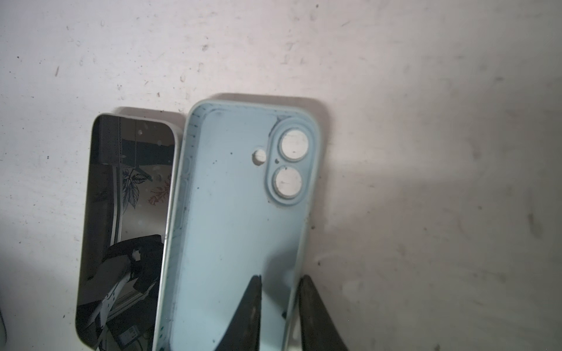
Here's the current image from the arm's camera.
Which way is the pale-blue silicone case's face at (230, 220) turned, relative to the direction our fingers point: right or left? Left
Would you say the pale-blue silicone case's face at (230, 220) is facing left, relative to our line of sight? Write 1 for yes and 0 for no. 1
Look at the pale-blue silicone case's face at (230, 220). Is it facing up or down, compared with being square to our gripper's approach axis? Up
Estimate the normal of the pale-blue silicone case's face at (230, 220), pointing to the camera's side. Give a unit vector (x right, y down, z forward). (-0.27, 0.02, -0.96)
